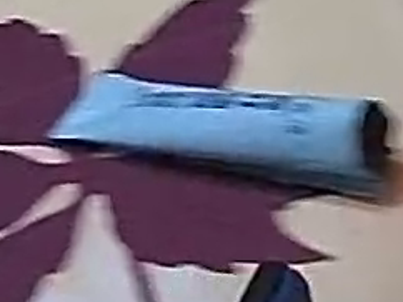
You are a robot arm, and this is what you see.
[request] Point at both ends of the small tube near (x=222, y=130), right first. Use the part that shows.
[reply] (x=389, y=156) and (x=56, y=100)
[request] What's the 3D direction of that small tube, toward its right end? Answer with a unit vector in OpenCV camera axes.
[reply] x=0.71, y=0.13, z=-0.69
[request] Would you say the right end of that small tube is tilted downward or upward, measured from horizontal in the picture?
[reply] down
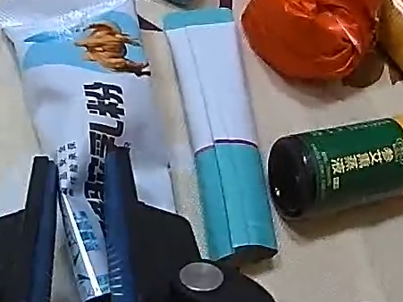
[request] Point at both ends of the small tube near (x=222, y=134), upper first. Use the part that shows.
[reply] (x=195, y=7) and (x=244, y=262)
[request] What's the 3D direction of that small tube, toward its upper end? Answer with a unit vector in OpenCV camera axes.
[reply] x=-0.13, y=-0.82, z=0.56
